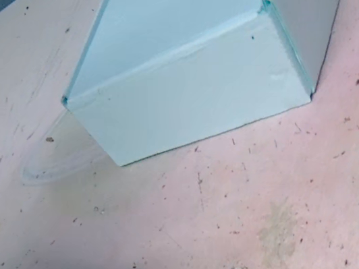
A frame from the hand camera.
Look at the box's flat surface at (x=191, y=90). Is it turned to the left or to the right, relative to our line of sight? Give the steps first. Normal (right, down, forward): x=-0.38, y=0.66, z=-0.64
Result: Left.
